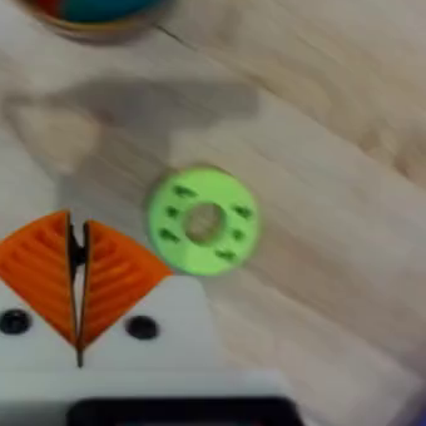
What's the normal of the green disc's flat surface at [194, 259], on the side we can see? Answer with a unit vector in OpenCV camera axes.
x=0.28, y=0.23, z=-0.93

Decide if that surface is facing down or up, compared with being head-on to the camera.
Down

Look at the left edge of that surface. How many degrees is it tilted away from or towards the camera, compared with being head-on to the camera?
Towards by 15°

